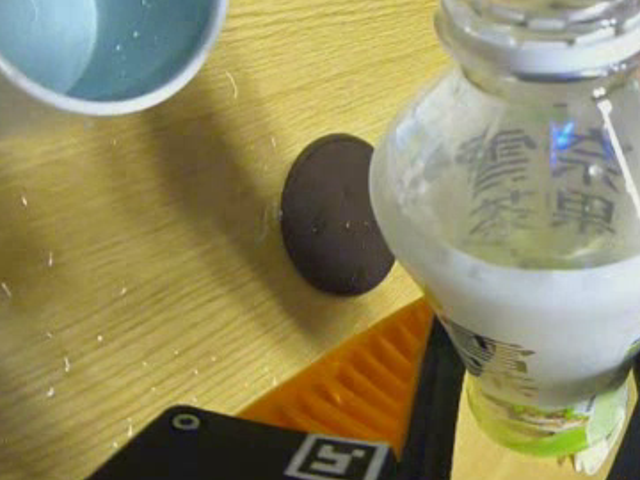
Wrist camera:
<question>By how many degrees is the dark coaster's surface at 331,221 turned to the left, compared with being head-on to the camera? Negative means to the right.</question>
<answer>-45</answer>
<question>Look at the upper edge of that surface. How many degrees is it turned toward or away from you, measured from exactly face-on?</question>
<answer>0°.</answer>
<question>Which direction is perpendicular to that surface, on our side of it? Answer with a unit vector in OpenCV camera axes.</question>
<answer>[0.69, 0.02, -0.73]</answer>
